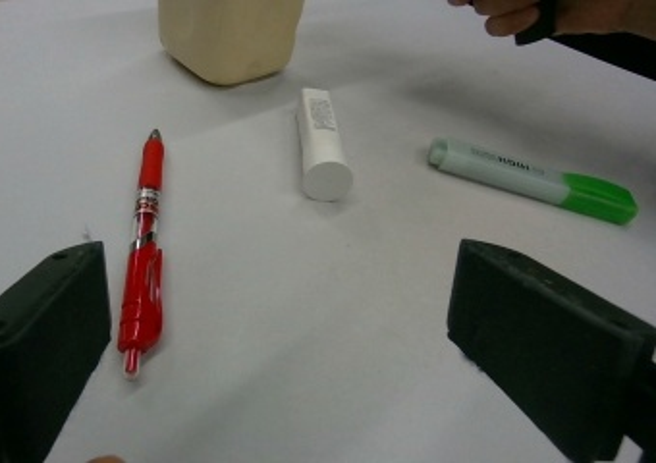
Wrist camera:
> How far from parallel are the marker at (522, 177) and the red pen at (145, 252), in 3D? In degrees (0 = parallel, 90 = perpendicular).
66°
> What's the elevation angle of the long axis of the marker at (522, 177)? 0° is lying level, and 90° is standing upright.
0°
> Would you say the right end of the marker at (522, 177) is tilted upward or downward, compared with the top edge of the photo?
Down
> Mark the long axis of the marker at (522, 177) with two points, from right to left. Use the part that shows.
(638, 210) and (429, 149)
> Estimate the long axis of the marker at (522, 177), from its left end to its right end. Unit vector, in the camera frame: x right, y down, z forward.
[0.95, 0.31, 0.06]
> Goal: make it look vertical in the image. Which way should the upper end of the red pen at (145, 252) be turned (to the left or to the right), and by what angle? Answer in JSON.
{"turn": "left", "degrees": 4}
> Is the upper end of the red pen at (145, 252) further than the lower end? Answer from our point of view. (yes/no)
Yes
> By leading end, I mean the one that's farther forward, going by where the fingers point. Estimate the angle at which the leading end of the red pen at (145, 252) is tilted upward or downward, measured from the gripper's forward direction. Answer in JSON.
{"direction": "up", "degrees": 31}
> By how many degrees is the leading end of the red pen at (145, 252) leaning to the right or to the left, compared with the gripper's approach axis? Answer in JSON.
{"direction": "left", "degrees": 7}
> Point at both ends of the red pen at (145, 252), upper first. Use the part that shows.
(154, 129) and (135, 379)
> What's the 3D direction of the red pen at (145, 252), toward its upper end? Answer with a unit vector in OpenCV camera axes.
[-0.23, -0.74, 0.63]
